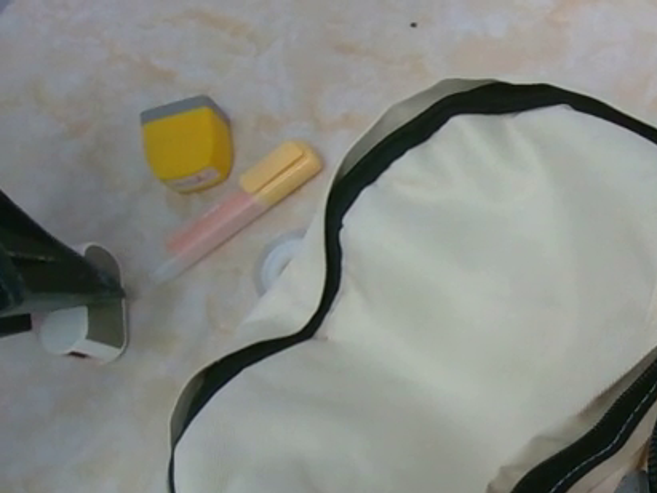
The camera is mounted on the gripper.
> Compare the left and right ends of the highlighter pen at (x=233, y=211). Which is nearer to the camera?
right
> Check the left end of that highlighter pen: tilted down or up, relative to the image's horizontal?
down
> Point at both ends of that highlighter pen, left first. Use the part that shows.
(x=149, y=279) and (x=311, y=148)
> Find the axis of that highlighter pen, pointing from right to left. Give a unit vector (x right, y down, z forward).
(-0.74, 0.67, 0.12)
